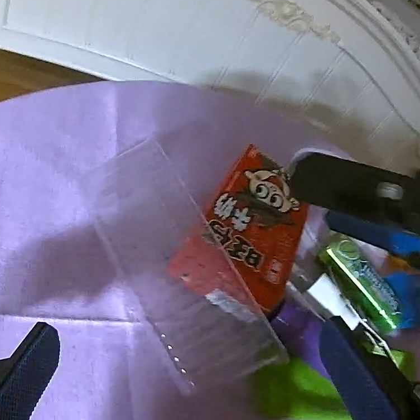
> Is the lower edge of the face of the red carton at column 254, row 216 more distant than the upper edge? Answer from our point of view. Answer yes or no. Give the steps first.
Normal (right, down, forward): (0.30, -0.51, -0.80)
Result: no
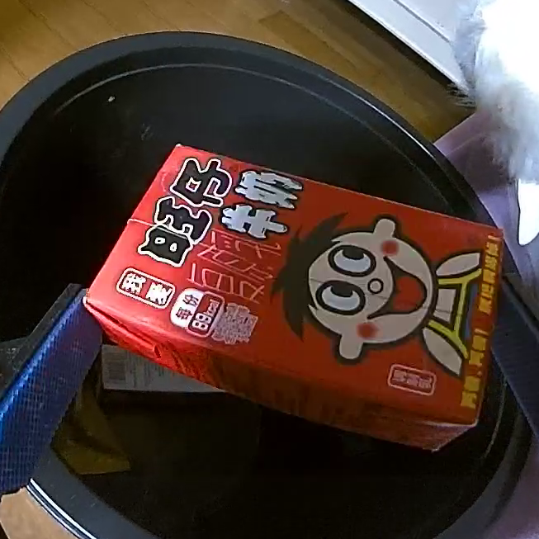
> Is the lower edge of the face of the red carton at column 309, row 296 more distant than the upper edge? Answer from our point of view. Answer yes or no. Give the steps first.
Normal (right, down, forward): (-0.03, -0.46, -0.89)
Result: no
